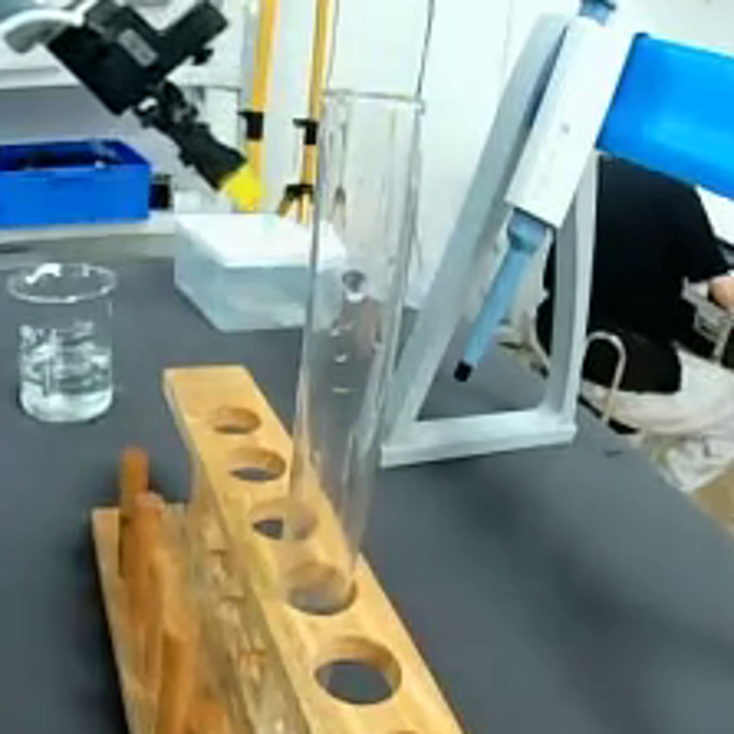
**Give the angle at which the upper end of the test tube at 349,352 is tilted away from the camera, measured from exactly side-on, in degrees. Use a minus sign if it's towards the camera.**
-27

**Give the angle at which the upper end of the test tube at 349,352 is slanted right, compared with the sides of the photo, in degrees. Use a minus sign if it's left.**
5

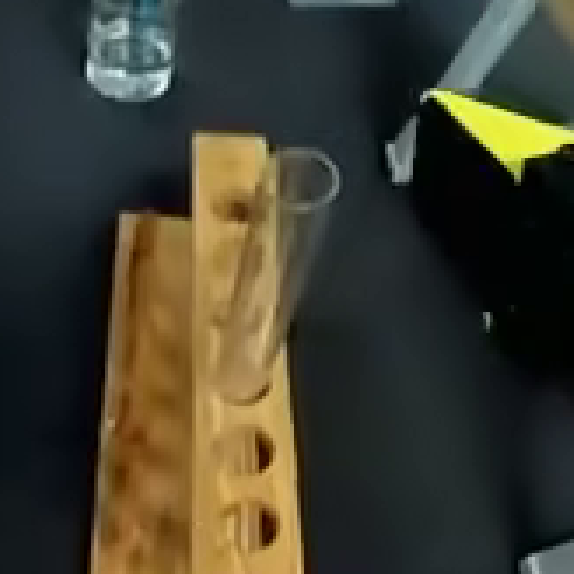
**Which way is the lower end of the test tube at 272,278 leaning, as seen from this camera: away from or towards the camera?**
Away.

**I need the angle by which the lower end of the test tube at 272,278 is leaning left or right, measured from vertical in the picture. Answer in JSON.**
{"direction": "left", "degrees": 18}

